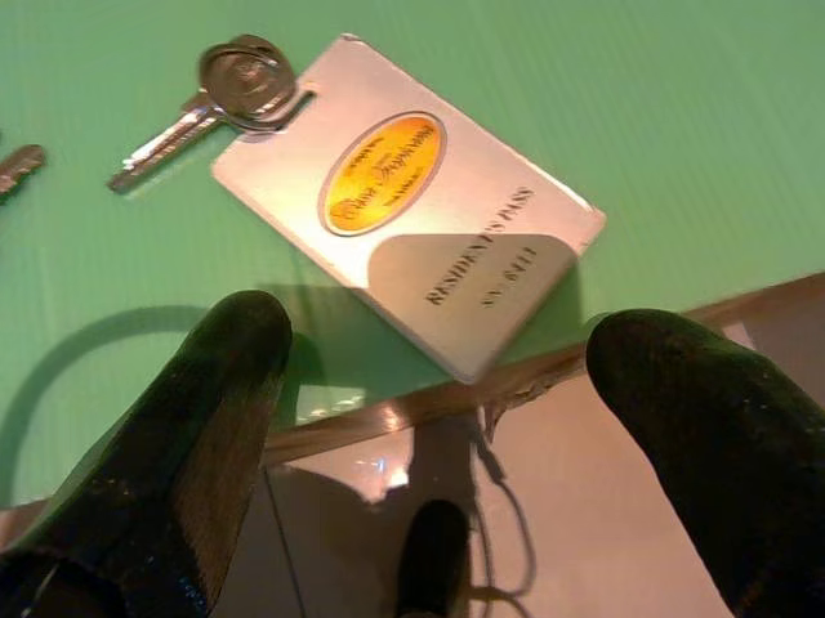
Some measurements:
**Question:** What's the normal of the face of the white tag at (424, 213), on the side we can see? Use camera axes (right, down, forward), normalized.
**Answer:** [-0.07, -0.31, -0.95]

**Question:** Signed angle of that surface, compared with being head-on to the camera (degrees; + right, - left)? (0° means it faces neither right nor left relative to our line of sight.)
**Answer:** -3

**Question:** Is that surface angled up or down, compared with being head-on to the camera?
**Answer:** Up.

